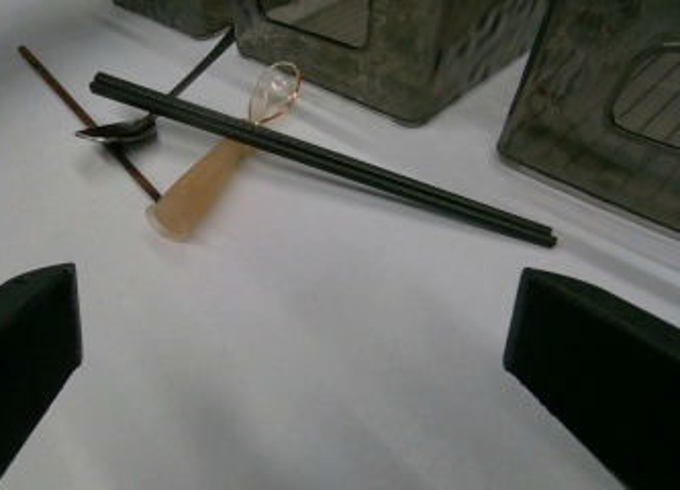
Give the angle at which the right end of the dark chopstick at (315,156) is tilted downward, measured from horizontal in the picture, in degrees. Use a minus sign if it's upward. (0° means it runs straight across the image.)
19

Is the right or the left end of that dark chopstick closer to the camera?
the right end

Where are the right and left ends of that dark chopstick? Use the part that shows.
(557,240) and (91,81)

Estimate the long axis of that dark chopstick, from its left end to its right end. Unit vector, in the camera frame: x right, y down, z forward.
(0.92, 0.38, -0.14)

